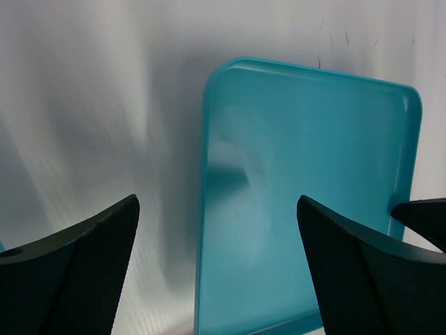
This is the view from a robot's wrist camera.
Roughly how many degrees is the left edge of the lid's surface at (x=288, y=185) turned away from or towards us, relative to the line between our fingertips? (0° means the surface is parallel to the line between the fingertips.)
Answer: towards by 22 degrees
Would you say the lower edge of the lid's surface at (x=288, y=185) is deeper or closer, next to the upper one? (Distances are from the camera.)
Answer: deeper
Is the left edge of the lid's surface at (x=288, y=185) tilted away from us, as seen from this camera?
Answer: no
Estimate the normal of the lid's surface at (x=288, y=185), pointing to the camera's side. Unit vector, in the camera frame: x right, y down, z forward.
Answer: x=0.38, y=0.17, z=-0.91
